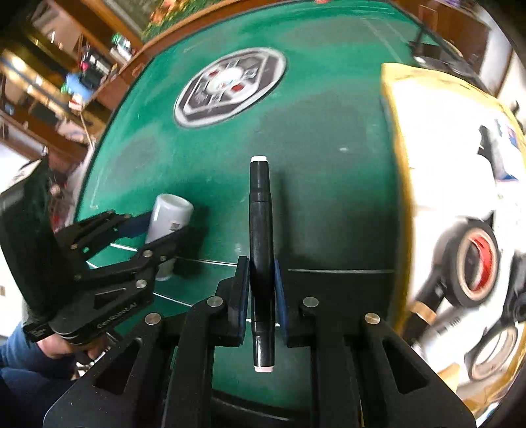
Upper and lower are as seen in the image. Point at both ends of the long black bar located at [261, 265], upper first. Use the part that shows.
[259, 156] and [263, 371]
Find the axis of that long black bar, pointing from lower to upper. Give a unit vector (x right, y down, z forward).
[-0.02, -0.95, 0.30]
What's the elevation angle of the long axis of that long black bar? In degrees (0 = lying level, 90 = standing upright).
0°
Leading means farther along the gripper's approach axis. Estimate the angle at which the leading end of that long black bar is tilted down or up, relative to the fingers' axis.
58° up
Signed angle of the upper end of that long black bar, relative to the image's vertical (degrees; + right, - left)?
-1
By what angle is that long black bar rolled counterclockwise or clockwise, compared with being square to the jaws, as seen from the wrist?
1° counterclockwise
